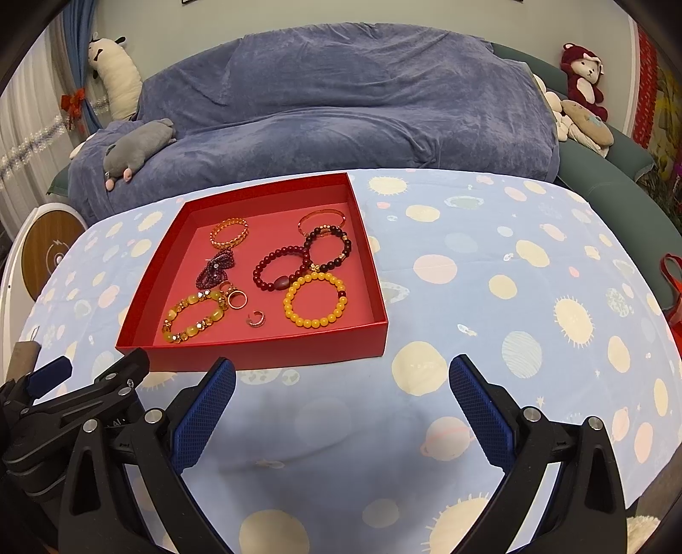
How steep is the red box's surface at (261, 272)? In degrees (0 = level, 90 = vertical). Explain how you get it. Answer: Normal (right, down, forward): x=-0.07, y=-0.68, z=-0.73
Up: x=-0.07, y=-0.68, z=-0.73
Result: 0 degrees
